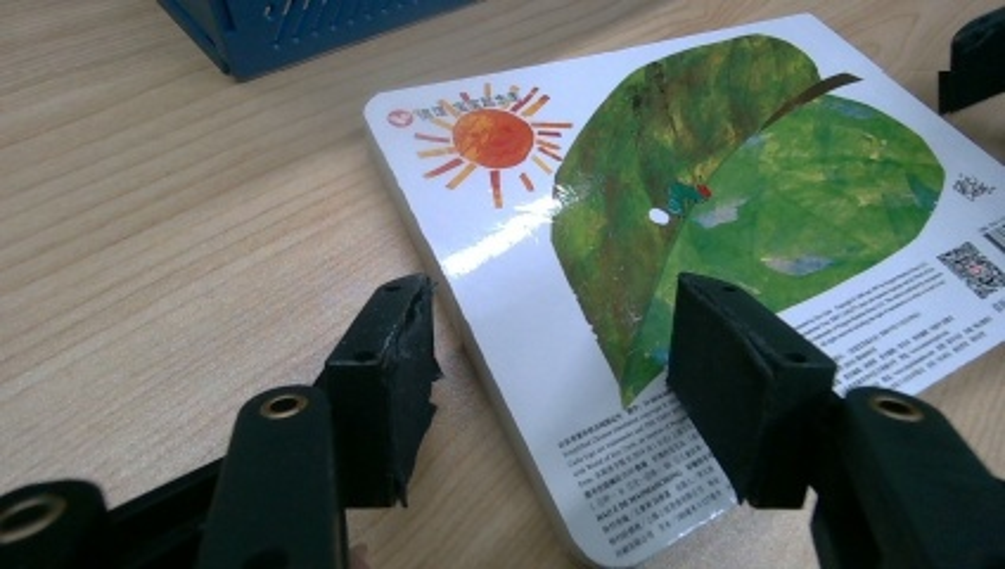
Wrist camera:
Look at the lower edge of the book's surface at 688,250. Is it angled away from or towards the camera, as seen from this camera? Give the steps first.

Normal (right, down, forward): [0.10, -0.51, -0.85]
Result: Towards the camera

